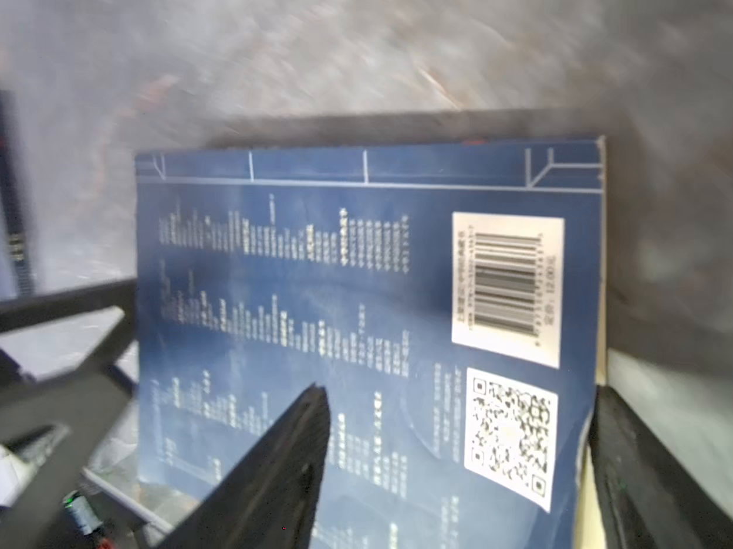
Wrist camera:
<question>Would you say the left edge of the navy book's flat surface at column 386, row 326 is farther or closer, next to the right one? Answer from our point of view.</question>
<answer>Farther</answer>
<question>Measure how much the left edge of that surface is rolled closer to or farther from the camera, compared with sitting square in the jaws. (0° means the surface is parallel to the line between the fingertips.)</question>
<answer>Farther from the camera by 26°</answer>
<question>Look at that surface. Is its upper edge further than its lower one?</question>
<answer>No</answer>
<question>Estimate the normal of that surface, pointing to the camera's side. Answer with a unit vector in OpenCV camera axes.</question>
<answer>x=-0.61, y=0.18, z=-0.77</answer>
